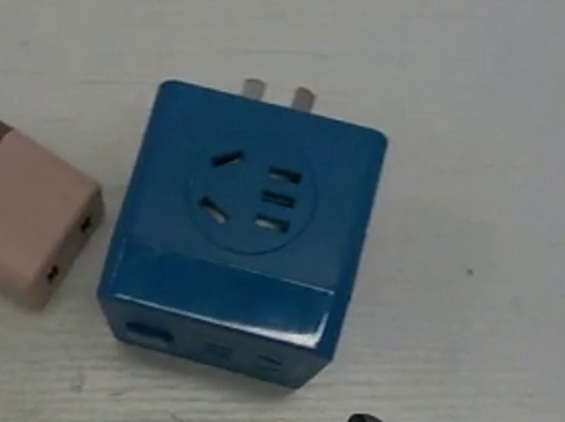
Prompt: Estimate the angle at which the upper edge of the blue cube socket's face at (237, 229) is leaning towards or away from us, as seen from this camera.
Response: Away from us by 17 deg.

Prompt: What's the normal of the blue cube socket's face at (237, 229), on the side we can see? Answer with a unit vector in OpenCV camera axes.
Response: (0.10, -0.32, -0.94)

